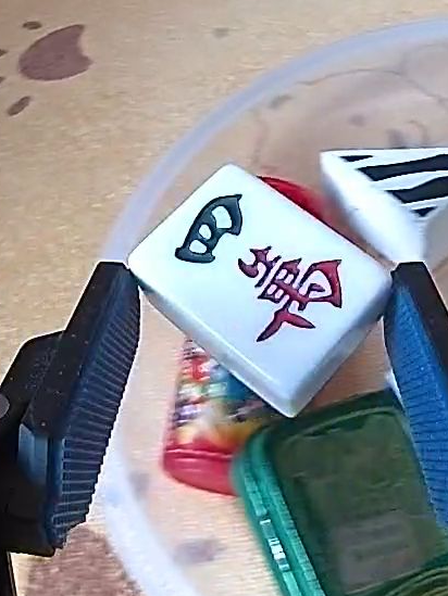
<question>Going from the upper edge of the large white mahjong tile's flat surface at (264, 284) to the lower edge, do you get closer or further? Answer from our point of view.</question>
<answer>closer</answer>
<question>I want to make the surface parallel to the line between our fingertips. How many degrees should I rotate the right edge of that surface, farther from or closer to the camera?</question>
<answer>turn it 4 degrees farther from the camera</answer>
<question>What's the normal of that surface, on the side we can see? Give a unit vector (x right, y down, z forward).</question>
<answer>x=-0.12, y=-0.37, z=-0.92</answer>
